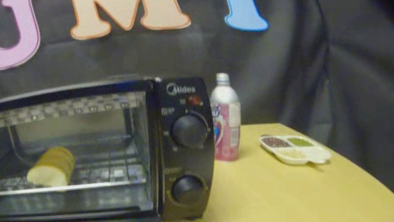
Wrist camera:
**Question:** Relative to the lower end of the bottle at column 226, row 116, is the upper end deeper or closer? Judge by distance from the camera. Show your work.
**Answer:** Ends: upper column 221, row 73; lower column 226, row 160
Axis, lower to upper (right, down, forward): [-0.05, -0.99, -0.15]
Result: Closer

